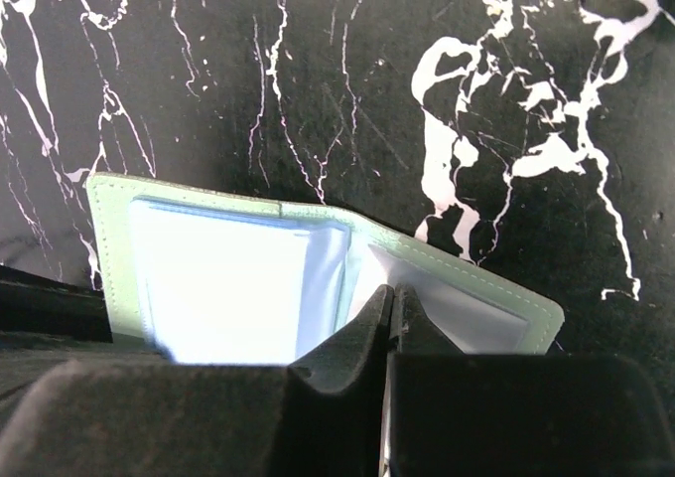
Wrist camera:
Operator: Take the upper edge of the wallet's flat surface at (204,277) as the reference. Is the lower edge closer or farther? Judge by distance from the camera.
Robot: farther
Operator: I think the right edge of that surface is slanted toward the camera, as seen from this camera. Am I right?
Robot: yes
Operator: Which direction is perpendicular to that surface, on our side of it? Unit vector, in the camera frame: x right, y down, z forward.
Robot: x=-0.13, y=0.44, z=-0.89
